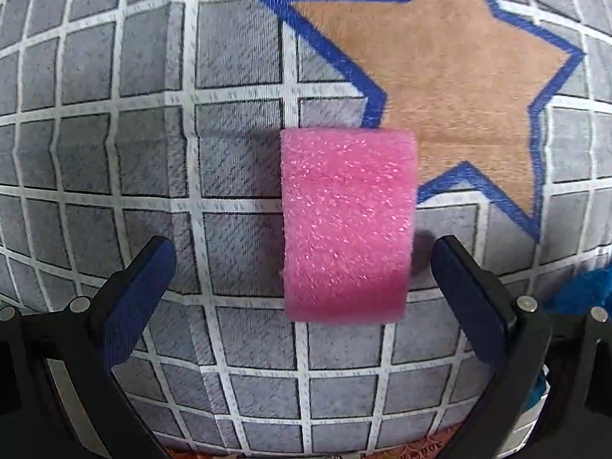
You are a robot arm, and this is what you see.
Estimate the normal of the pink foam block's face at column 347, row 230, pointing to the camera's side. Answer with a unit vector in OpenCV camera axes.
[-0.02, 0.28, -0.96]

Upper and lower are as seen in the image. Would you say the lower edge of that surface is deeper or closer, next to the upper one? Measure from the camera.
deeper

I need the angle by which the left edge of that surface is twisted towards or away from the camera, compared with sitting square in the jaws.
2° away

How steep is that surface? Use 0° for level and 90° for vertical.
1°

